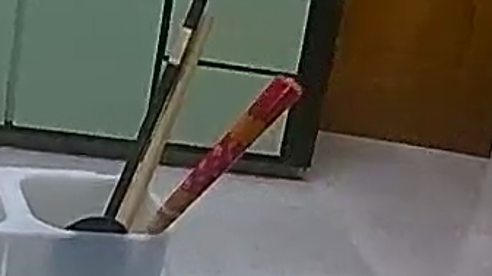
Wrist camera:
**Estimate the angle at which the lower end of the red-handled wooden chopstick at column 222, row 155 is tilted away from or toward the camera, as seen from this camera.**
26° away from the camera

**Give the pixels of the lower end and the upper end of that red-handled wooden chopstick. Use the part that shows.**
column 148, row 231 and column 294, row 78

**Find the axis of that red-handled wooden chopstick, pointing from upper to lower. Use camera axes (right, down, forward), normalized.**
(-0.64, 0.66, 0.40)

